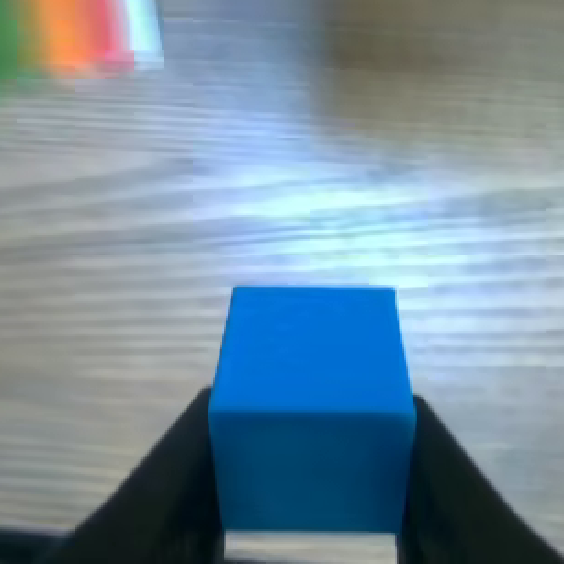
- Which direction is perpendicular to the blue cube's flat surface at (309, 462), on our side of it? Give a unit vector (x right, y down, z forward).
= [-0.08, 0.50, -0.86]
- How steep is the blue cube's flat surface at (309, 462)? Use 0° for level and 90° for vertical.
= 5 degrees
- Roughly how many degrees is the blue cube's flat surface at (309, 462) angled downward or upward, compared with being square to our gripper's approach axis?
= Upward by 9 degrees
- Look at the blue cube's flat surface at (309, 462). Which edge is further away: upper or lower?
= The lower edge
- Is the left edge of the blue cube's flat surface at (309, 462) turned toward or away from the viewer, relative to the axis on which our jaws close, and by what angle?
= Toward the viewer by 2 degrees
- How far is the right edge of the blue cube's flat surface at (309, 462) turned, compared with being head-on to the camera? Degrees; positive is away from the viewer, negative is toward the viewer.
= -3
